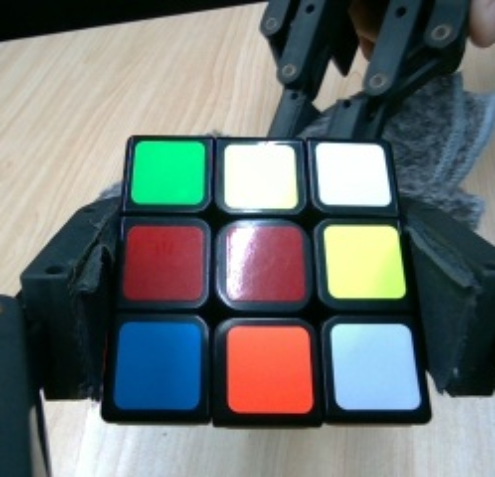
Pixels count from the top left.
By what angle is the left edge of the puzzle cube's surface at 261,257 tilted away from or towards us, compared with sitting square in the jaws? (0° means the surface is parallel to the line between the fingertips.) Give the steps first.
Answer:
Normal (right, down, forward): (0.03, -0.41, -0.91)
Line between the fingertips: (1.00, 0.00, 0.05)
Result: Away from us by 1 degree.
